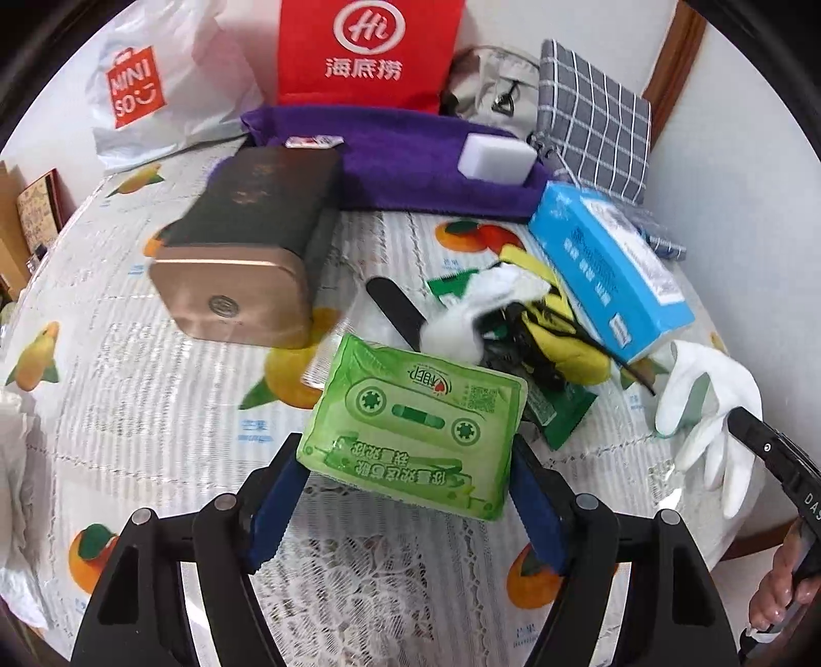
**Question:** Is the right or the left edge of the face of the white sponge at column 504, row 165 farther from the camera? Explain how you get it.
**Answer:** Normal (right, down, forward): (0.41, 0.75, -0.51)
Result: right

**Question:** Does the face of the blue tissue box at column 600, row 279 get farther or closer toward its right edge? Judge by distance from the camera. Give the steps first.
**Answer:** Normal (right, down, forward): (-0.94, 0.21, -0.27)
Result: closer

